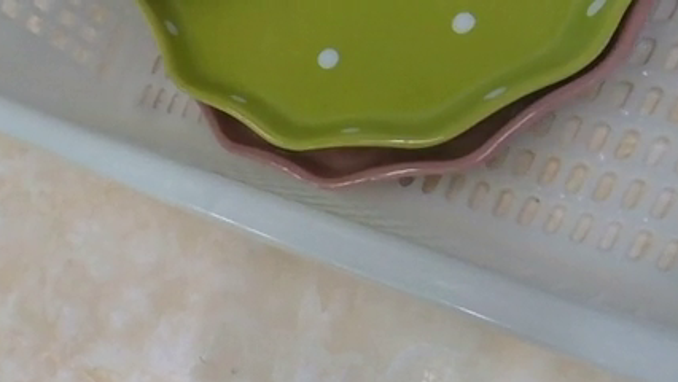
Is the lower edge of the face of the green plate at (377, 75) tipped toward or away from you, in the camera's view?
Toward.
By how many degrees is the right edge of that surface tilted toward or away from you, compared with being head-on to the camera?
11° toward.
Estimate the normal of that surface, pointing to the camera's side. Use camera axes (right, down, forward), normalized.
x=-0.20, y=-0.31, z=-0.93
